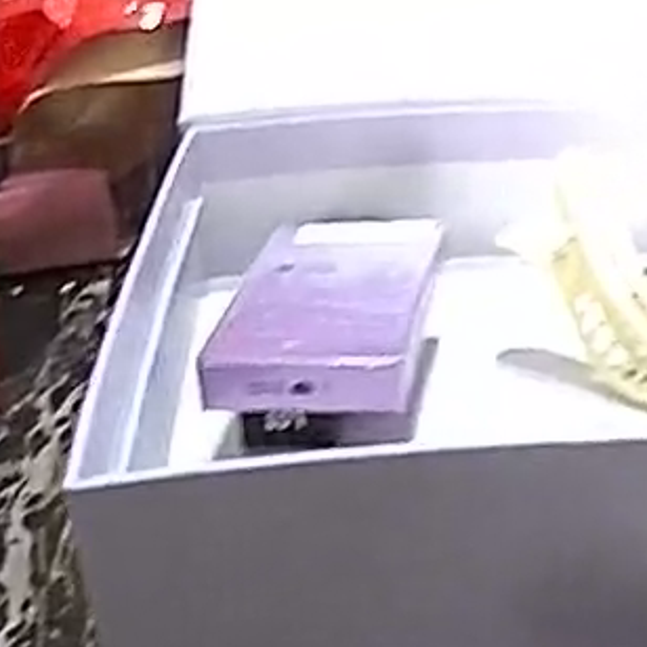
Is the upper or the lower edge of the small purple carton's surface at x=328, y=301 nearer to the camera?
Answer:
The lower edge
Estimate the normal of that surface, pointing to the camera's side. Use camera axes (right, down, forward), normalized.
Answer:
[-0.05, -0.90, -0.44]
